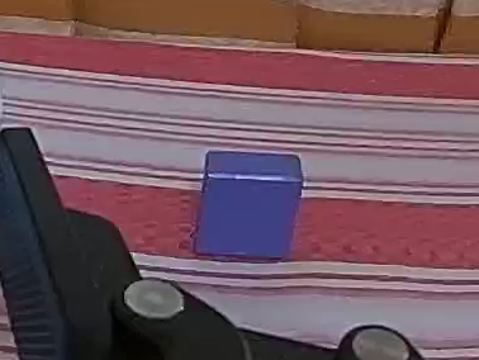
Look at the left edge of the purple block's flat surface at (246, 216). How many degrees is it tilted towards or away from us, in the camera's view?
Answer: Towards us by 3°
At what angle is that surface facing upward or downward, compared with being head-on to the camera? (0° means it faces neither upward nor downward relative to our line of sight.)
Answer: Downward by 30°
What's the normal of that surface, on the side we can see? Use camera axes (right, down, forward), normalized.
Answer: [0.05, 0.46, -0.89]
